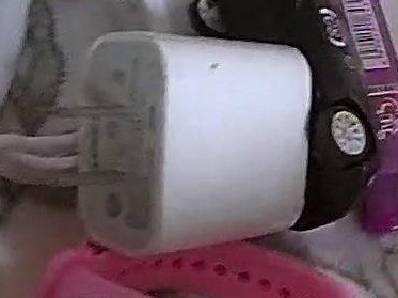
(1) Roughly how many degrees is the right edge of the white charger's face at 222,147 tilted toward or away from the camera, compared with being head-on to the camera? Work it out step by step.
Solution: Normal (right, down, forward): [0.65, 0.09, -0.75]
Result: away by 43 degrees
